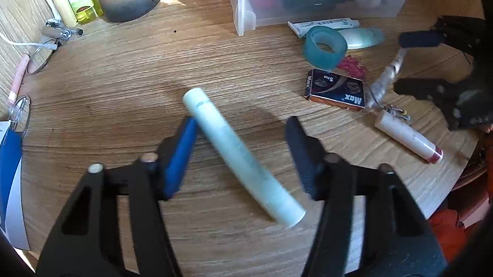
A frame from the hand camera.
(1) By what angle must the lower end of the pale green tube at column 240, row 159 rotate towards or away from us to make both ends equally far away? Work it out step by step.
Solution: Ends: lower column 298, row 222; upper column 188, row 91
Axis, upper to lower (right, down, forward): x=0.63, y=0.75, z=-0.21
Result: turn it away from us by 10°
